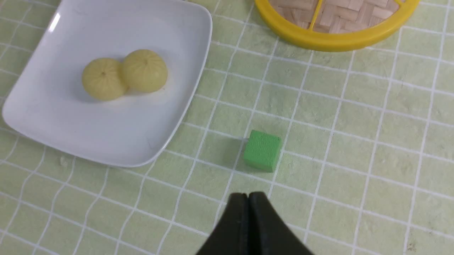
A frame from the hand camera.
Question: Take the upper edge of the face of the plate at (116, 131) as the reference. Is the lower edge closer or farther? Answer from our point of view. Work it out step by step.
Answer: Normal (right, down, forward): (-0.17, -0.32, -0.93)
Result: Closer

